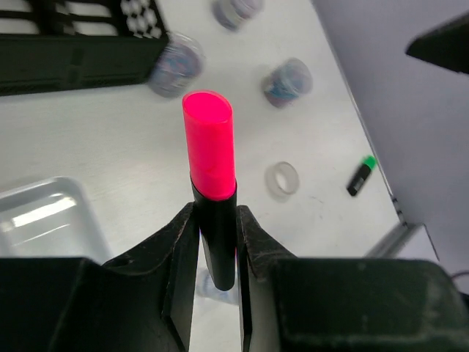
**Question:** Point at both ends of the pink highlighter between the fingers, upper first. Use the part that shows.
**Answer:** x=207, y=90 and x=223, y=290

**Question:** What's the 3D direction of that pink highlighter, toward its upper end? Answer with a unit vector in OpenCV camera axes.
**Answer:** (-0.01, -0.76, -0.65)

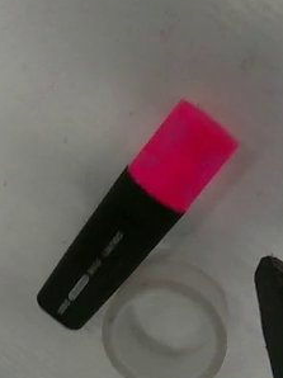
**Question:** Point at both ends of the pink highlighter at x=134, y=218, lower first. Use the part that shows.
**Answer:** x=56, y=319 and x=210, y=117

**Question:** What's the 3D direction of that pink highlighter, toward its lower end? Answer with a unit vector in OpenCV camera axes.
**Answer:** (-0.56, 0.75, 0.36)

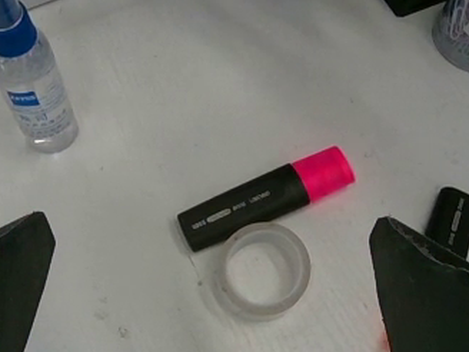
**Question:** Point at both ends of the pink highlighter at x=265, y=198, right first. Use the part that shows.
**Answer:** x=348, y=162 and x=182, y=234

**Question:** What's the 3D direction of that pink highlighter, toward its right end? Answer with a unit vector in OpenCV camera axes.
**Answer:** (0.90, -0.37, 0.21)

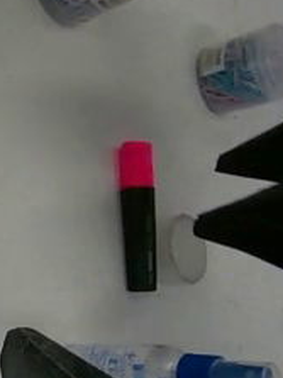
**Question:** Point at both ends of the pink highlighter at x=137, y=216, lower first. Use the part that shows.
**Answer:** x=141, y=290 and x=134, y=141

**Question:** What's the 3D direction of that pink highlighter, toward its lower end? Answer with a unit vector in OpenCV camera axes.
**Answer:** (0.06, 0.98, -0.16)

